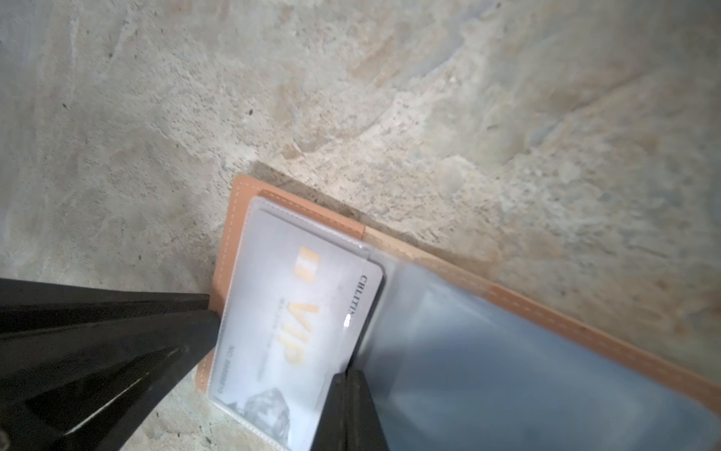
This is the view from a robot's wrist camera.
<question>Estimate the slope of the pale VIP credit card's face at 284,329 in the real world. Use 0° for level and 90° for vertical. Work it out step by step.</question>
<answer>Normal (right, down, forward): (-0.28, 0.03, -0.96)
Up: (-0.34, 0.02, -0.94)
Result: 3°</answer>
